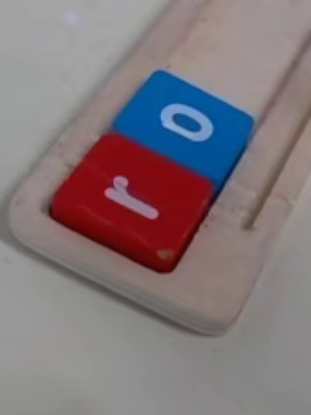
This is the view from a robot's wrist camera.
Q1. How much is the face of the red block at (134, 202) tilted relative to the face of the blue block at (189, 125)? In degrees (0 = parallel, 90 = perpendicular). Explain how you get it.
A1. Normal (right, down, forward): [0.21, -0.69, -0.70]
Other normal: [0.23, -0.68, -0.69]
Result: 1°.

